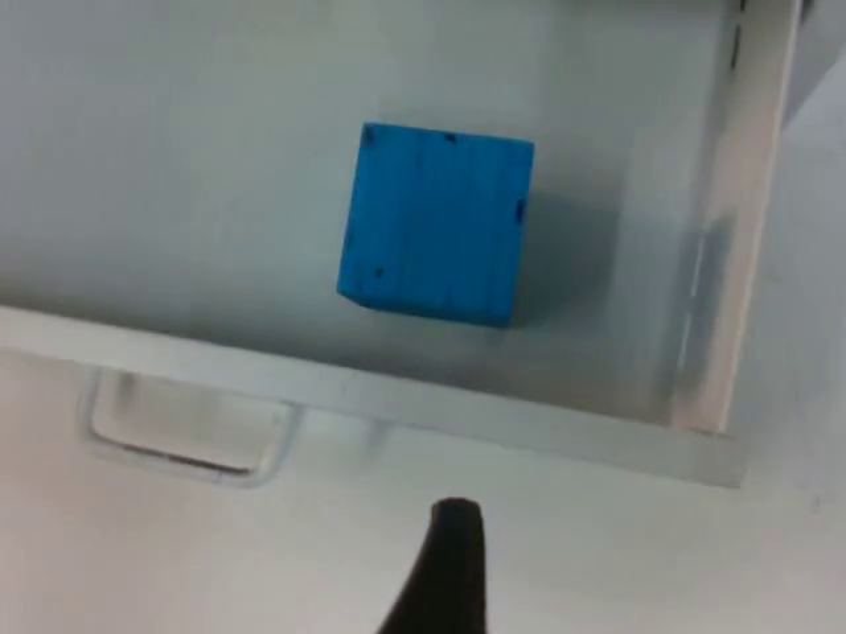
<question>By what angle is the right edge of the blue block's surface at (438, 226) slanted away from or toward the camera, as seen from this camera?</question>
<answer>toward by 5°</answer>
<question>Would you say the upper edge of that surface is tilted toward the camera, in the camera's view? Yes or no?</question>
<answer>no</answer>
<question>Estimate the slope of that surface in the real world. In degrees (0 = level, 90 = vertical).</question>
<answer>9°</answer>
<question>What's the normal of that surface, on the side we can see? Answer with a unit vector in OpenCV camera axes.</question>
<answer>x=-0.10, y=-0.08, z=-0.99</answer>
